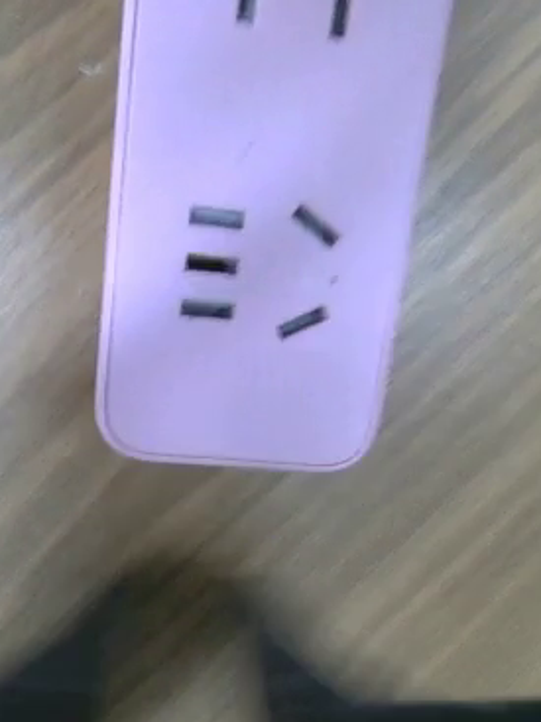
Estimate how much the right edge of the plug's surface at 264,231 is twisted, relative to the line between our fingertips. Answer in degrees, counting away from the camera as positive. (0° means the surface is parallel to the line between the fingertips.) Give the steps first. Normal (right, down, forward): [0.21, 0.21, -0.96]
Line between the fingertips: [1.00, 0.00, 0.07]
Result: 8
